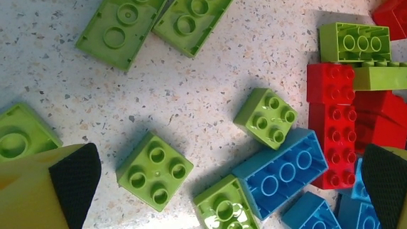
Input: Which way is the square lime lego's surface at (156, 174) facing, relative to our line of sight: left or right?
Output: Right
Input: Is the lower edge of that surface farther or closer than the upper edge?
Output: Farther
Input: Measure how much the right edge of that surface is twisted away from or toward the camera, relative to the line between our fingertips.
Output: Away from the camera by 25°
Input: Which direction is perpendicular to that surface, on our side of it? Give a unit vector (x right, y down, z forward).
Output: x=0.32, y=0.10, z=-0.94
